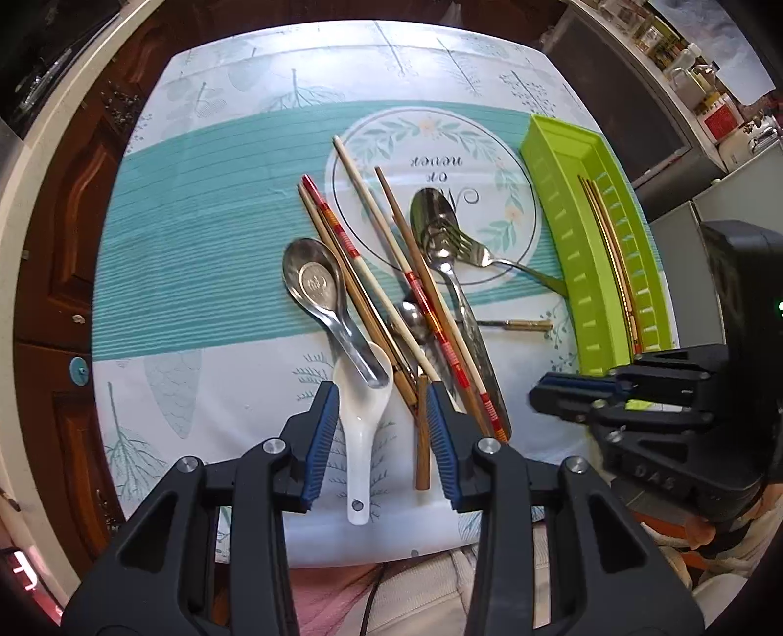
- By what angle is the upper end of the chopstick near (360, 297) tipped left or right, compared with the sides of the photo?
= left by 29°
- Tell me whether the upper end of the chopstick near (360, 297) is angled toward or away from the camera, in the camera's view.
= away
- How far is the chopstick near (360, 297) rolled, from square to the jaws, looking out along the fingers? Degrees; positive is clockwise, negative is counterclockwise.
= -32
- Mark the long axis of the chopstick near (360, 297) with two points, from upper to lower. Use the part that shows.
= (299, 184) and (423, 409)
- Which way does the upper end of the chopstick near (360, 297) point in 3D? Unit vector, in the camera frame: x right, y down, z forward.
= [-0.49, -0.87, 0.09]
